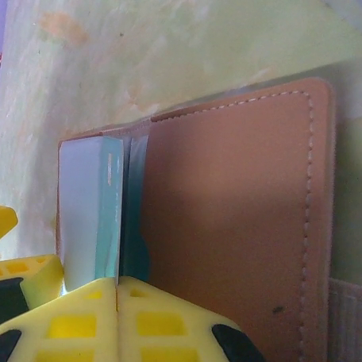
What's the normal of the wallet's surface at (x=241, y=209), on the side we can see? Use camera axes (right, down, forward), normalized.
[-0.70, -0.10, -0.70]
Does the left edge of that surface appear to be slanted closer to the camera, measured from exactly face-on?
No.
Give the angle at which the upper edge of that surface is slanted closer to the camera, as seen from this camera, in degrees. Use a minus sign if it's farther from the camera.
-2
